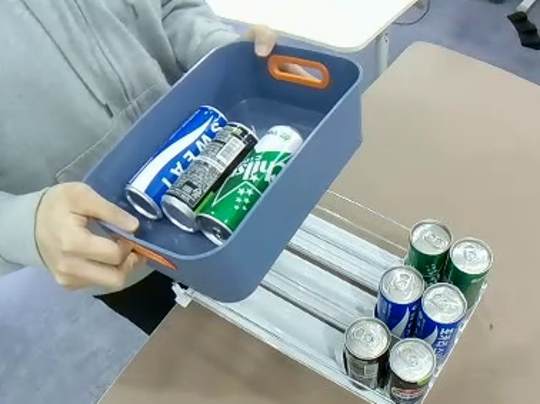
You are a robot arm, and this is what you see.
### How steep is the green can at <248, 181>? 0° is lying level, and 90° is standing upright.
5°

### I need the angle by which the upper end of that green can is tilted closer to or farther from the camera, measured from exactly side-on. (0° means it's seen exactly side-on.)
22° farther

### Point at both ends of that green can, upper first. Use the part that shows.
<293, 129> and <204, 235>

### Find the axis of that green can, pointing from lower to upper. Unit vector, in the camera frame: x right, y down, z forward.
x=0.58, y=-0.73, z=0.37

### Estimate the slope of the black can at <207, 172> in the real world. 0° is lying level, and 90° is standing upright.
4°

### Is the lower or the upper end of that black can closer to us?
Lower

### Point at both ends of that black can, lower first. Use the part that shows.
<167, 218> and <248, 127>

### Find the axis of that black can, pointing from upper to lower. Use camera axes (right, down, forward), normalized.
x=-0.58, y=0.72, z=-0.39

